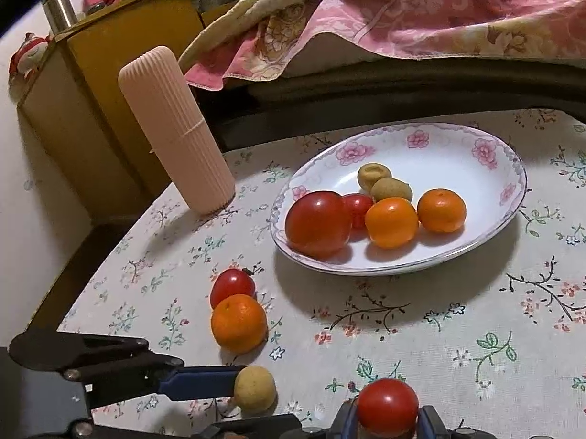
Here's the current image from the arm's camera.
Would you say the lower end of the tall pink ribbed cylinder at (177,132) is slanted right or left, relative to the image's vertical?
Right
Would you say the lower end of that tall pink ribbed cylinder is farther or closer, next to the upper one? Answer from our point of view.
Farther
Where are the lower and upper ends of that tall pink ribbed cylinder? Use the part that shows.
(215,211) and (144,53)
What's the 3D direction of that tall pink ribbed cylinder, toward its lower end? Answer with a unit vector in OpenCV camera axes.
[0.31, 0.79, 0.53]
